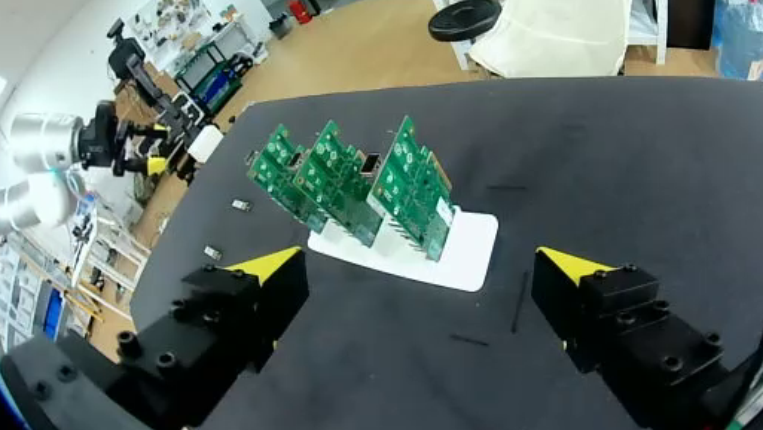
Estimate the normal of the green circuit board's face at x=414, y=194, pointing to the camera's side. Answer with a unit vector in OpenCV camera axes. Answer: [0.79, 0.16, -0.60]
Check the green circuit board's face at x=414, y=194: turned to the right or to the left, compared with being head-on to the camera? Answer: Right
